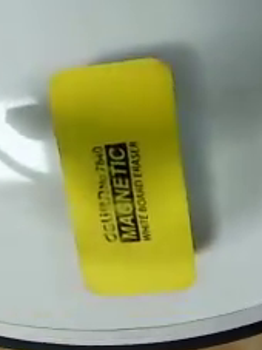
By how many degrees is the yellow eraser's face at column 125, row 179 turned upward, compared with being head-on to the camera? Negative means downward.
-19
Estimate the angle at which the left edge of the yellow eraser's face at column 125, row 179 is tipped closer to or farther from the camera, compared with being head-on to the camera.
Farther by 5°.
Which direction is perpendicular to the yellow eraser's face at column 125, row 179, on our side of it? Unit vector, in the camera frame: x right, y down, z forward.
(-0.07, 0.31, -0.95)
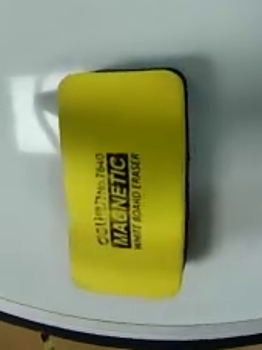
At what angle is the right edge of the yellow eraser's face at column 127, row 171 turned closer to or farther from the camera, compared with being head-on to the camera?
Closer by 15°.
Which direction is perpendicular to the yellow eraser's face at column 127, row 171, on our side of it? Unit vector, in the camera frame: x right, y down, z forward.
(-0.23, 0.36, -0.91)
